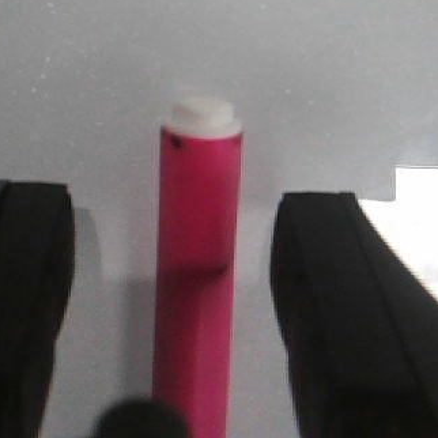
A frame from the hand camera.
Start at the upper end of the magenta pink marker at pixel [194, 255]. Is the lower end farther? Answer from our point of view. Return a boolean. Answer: True
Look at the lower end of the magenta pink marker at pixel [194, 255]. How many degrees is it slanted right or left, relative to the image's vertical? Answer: Left by 1°
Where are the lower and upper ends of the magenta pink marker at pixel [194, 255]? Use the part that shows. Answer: [190, 437] and [197, 97]
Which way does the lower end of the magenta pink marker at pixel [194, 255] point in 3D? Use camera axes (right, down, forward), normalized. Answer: x=-0.03, y=0.93, z=0.37
